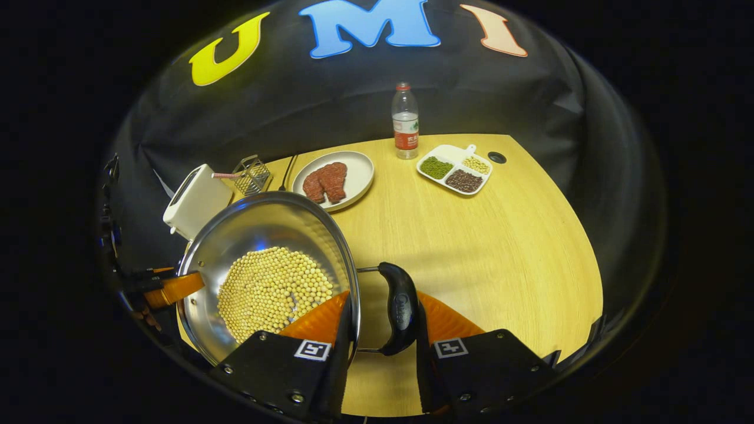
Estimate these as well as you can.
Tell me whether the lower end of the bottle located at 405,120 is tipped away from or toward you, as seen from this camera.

Away from me

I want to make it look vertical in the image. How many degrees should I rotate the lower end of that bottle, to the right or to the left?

Turn it to the left by 4°

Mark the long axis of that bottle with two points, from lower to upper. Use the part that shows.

407,158 and 402,82

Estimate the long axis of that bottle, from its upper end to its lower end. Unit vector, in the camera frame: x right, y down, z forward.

[0.11, 0.72, 0.69]

